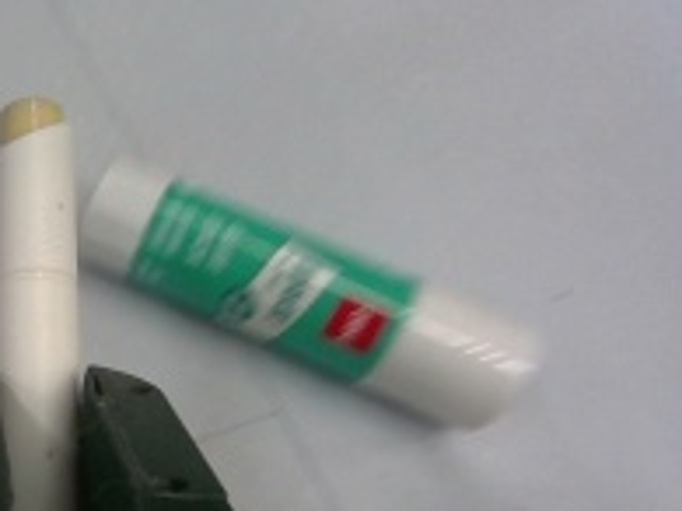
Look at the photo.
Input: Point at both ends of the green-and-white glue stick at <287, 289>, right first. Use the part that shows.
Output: <517, 394> and <91, 199>
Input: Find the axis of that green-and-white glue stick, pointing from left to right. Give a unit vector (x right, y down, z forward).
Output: [0.88, 0.45, 0.11]
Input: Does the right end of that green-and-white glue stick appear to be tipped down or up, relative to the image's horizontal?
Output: down
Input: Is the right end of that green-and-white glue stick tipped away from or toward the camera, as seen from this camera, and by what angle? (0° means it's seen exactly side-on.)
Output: 5 degrees away
